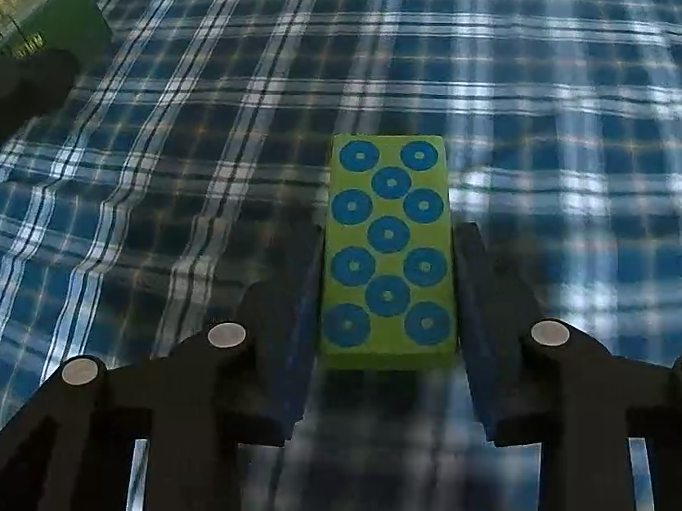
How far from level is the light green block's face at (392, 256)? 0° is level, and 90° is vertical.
3 degrees
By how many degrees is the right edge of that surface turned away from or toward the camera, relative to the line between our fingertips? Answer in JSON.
{"direction": "toward", "degrees": 2}
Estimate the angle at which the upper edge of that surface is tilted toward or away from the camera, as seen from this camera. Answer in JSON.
{"direction": "away", "degrees": 24}
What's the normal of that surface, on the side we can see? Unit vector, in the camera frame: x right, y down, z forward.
[-0.12, -0.40, -0.91]
